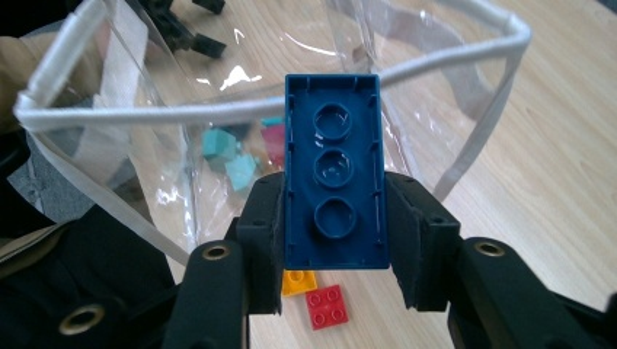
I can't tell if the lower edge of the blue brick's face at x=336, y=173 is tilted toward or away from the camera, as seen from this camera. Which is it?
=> Toward
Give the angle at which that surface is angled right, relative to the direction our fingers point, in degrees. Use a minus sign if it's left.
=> -3
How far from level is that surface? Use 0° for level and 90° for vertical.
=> 12°
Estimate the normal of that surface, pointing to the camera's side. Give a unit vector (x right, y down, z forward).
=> [-0.03, -0.20, -0.98]
